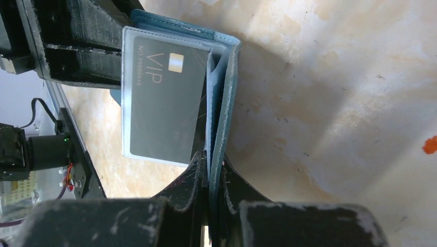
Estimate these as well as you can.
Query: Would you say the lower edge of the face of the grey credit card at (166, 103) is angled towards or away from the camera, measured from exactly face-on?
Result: away from the camera
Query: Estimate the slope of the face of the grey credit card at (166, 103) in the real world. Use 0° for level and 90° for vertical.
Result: 43 deg
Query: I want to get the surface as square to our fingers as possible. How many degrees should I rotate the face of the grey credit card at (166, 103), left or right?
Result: turn it right by 5 deg
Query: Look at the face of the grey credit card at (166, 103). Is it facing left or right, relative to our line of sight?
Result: left
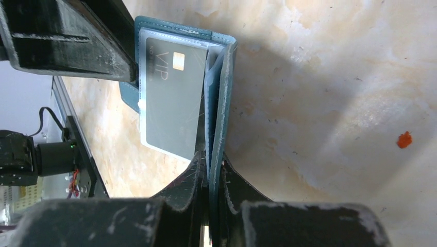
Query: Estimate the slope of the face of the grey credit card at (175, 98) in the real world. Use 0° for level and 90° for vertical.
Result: 26 deg
